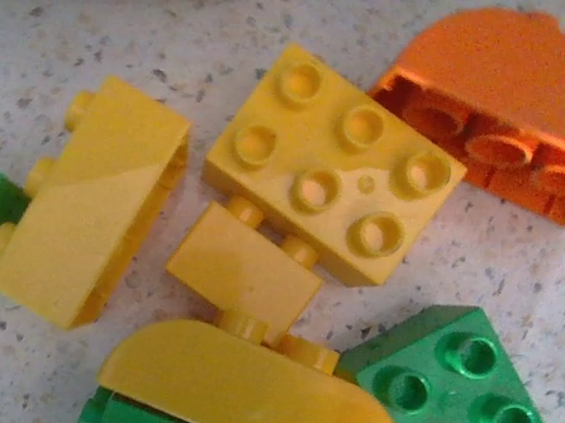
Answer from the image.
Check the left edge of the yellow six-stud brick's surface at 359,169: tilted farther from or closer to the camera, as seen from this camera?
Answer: Closer to the camera.
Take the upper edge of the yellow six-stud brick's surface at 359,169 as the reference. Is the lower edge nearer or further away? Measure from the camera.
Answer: Nearer.
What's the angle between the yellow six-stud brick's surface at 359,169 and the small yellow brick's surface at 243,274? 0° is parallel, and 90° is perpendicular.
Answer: 2°.
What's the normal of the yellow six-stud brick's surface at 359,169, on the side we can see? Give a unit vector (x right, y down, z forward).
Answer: x=0.16, y=-0.12, z=-0.98
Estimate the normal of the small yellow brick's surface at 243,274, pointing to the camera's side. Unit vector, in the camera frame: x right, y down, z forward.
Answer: x=0.19, y=-0.14, z=-0.97
